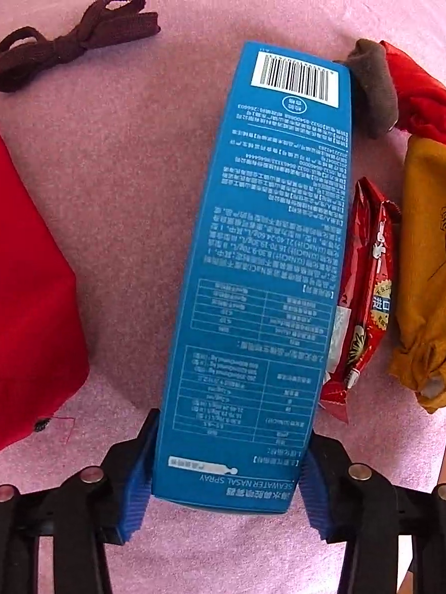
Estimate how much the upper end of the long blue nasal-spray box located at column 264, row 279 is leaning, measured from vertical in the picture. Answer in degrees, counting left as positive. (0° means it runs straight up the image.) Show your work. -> Ends: upper column 296, row 46; lower column 218, row 514
Result: -9
